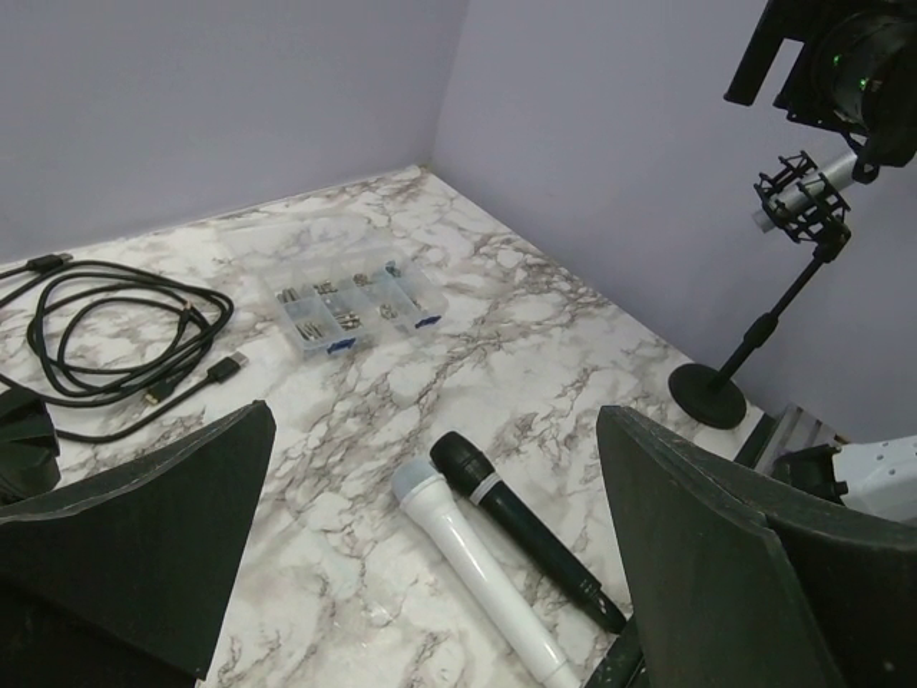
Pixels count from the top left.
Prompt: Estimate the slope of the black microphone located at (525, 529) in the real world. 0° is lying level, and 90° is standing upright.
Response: 4 degrees

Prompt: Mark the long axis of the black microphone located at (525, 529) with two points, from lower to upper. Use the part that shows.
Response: (622, 629) and (439, 440)

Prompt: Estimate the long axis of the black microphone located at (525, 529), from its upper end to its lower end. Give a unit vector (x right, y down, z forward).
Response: (0.69, 0.65, -0.31)

